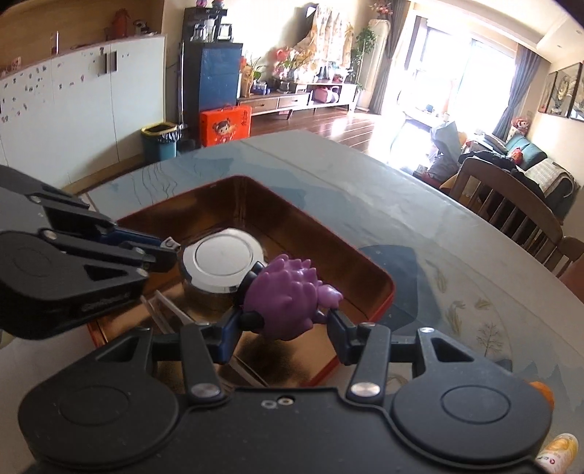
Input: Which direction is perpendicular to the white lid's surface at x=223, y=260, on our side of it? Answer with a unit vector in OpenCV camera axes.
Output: x=0.12, y=-0.75, z=-0.65
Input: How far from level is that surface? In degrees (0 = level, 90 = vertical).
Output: 2°
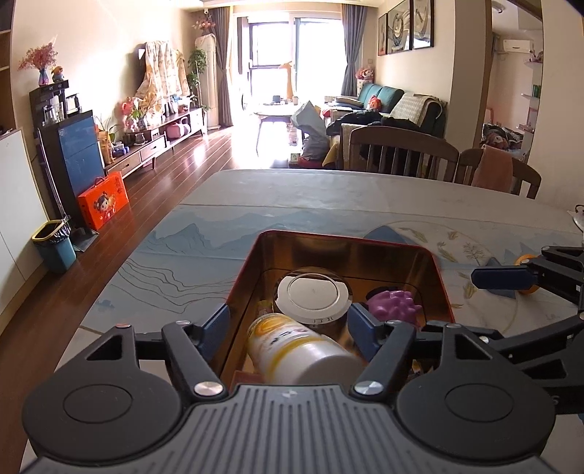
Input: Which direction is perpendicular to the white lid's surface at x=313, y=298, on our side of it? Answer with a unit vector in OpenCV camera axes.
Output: x=-0.05, y=-0.82, z=-0.57
